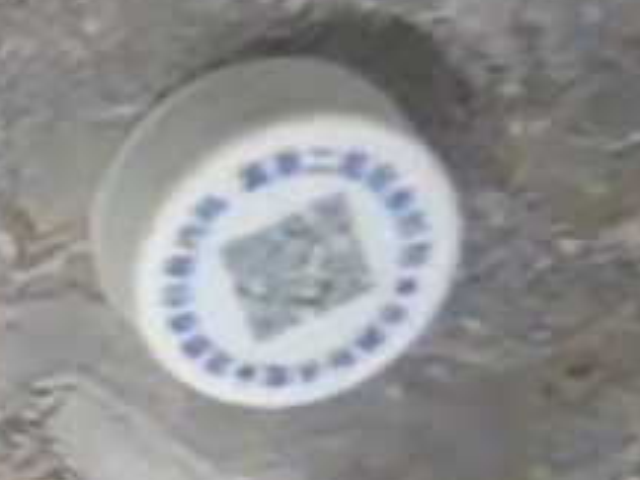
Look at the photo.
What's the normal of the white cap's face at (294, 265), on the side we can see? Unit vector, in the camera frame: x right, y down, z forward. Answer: (0.36, 0.43, -0.83)
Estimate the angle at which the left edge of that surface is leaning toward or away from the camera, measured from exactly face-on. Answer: 23 degrees toward
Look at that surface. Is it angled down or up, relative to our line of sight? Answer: down
